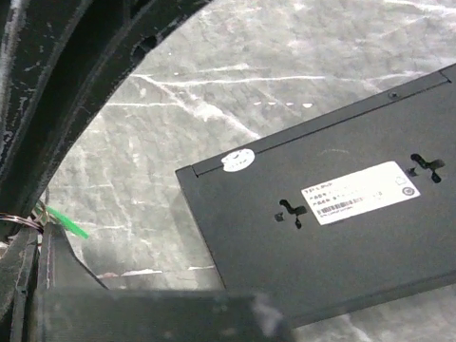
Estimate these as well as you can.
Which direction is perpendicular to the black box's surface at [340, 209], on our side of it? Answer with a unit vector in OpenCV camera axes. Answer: x=-0.06, y=-0.49, z=-0.87
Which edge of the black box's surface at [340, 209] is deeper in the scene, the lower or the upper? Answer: Upper
